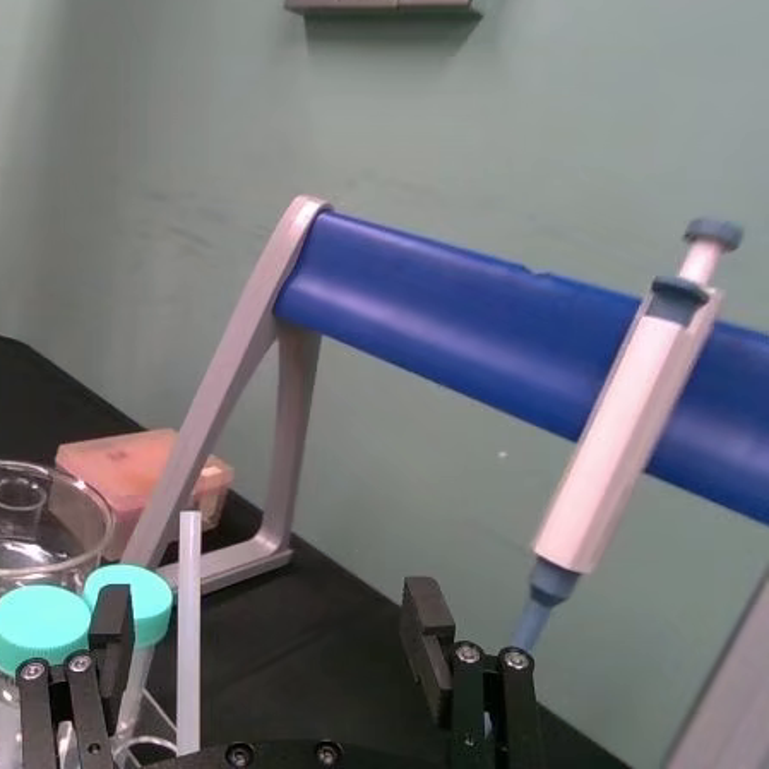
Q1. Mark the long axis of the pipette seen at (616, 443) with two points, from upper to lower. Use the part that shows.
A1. (718, 221) and (520, 649)

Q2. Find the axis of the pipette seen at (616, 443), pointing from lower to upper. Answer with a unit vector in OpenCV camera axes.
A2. x=0.38, y=-0.92, z=-0.03

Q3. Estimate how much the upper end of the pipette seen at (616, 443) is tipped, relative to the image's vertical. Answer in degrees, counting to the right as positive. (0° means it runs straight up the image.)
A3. 25

